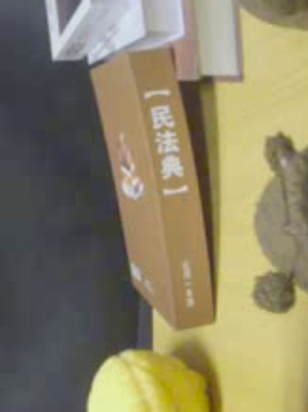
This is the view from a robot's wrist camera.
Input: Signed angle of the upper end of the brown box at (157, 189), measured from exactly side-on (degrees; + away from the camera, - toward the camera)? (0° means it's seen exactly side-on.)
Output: -8
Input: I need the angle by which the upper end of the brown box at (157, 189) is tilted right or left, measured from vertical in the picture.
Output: left by 10°
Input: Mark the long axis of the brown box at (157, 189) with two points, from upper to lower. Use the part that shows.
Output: (127, 53) and (177, 328)
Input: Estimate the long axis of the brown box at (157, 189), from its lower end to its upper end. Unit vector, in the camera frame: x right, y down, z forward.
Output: (-0.14, -0.98, -0.16)
